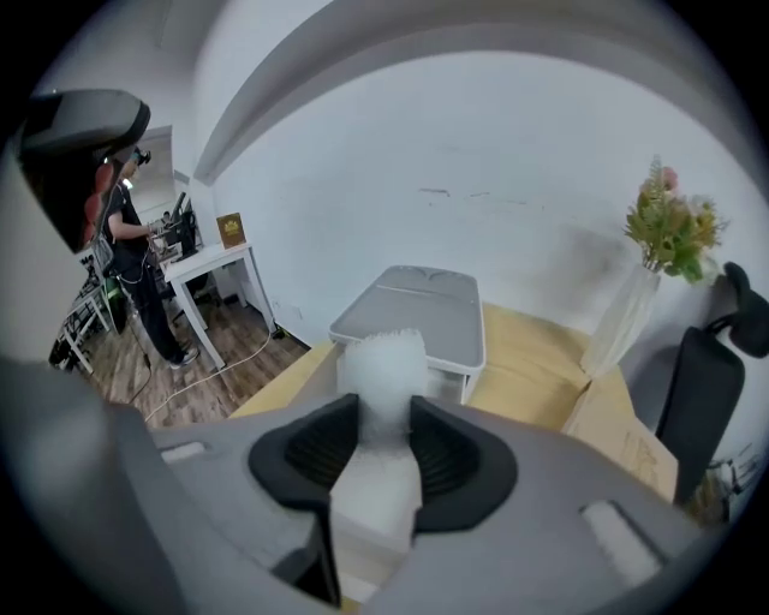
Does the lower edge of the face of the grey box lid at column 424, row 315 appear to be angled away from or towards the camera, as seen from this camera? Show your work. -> Normal (right, down, forward): x=-0.06, y=-0.81, z=-0.58
Result: towards
